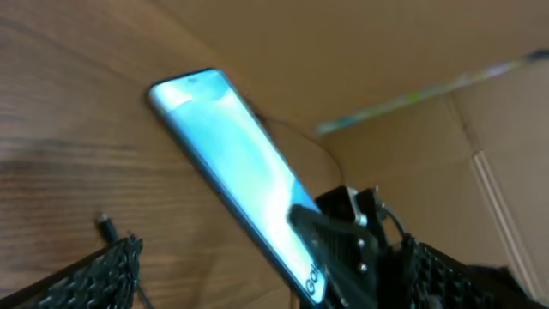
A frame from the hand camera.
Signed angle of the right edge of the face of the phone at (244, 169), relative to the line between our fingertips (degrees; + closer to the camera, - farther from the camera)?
-47
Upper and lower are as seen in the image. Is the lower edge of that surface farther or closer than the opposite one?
Closer
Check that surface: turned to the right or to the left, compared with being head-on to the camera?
Right
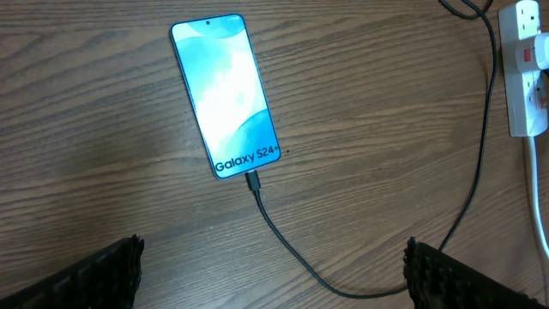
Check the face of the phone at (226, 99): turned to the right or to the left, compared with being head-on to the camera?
Right
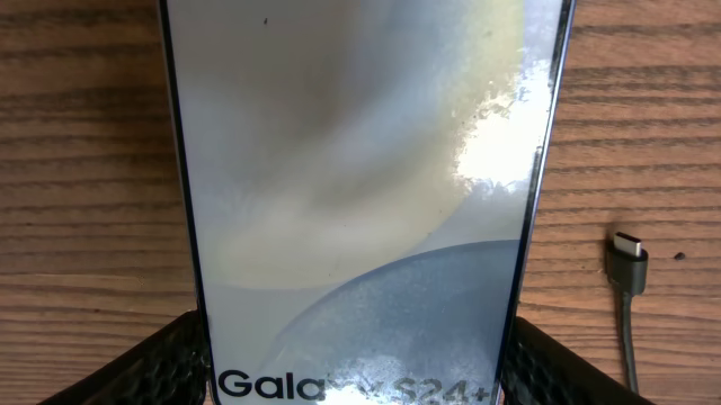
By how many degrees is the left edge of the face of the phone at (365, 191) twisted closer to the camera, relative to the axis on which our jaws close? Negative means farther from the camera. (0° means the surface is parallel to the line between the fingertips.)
-1
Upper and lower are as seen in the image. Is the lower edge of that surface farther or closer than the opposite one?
Farther
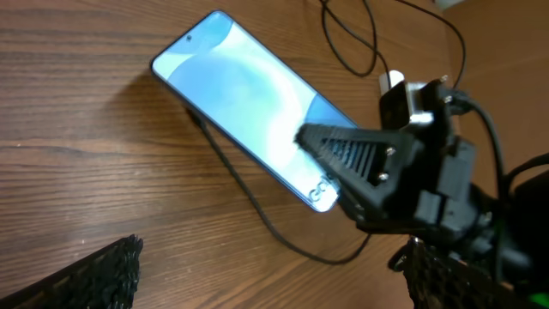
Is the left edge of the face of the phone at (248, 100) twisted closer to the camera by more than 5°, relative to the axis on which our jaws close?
Yes
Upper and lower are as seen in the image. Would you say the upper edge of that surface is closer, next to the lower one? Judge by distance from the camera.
No
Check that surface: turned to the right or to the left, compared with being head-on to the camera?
Right
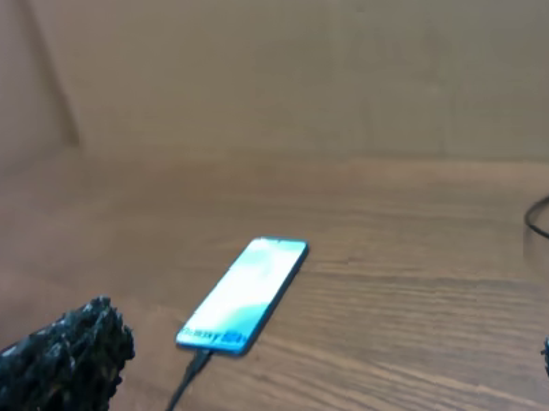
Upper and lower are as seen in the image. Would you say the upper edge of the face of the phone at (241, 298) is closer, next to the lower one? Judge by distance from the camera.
No
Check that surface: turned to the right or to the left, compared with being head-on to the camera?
Left
